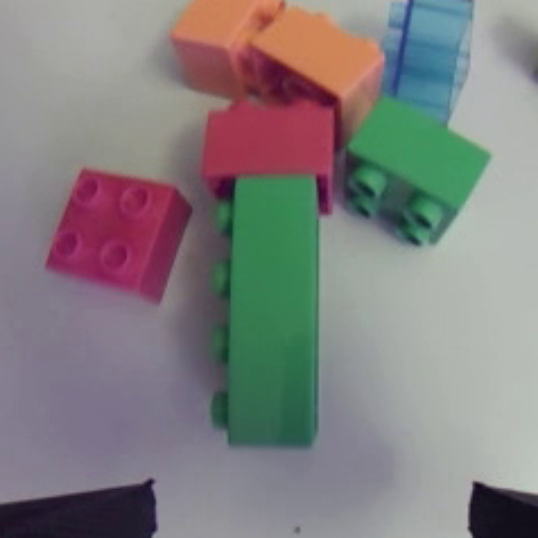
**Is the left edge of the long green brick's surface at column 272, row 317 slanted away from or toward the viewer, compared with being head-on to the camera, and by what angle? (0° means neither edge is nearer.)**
6 degrees away from the viewer

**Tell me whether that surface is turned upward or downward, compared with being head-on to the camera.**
upward

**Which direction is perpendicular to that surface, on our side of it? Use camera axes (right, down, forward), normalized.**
[-0.11, -0.24, -0.97]

